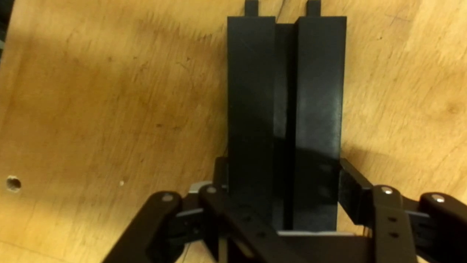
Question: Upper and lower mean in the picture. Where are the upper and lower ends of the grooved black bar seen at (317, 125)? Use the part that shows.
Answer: (322, 15) and (313, 232)

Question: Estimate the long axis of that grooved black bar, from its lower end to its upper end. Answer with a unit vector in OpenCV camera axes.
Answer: [0.00, -0.99, -0.13]

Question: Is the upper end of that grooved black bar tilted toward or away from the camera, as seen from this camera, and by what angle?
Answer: 7° toward the camera

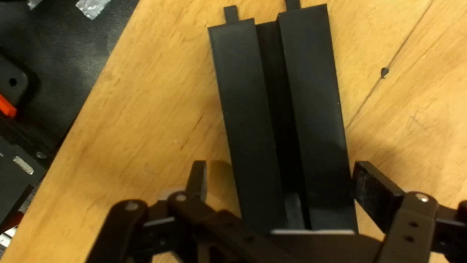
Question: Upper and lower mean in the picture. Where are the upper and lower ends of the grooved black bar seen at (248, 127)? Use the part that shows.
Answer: (231, 21) and (266, 232)

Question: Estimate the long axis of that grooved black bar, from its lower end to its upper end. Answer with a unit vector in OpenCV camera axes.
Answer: [-0.17, -0.98, -0.09]

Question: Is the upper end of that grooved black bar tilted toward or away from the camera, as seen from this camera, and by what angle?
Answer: 5° toward the camera

